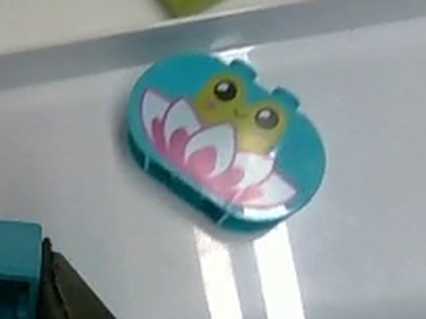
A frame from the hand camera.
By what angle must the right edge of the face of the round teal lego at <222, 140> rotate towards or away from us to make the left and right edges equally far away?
turn it 6 deg towards us

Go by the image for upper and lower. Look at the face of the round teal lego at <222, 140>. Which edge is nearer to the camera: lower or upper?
lower

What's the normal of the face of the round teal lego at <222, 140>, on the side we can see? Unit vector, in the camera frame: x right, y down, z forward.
(0.09, -0.21, -0.97)

